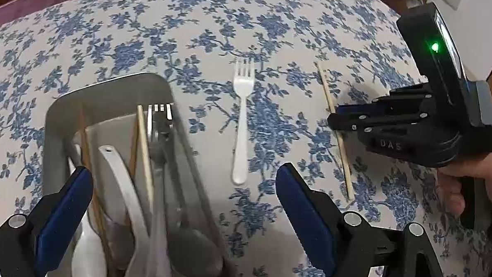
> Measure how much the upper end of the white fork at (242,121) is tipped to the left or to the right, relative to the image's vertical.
to the right by 2 degrees
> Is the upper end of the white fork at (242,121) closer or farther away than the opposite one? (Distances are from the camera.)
farther away
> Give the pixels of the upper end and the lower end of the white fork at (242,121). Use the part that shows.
(244,58) and (238,185)
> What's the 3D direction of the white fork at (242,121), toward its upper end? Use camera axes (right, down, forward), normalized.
x=0.03, y=-0.85, z=0.53
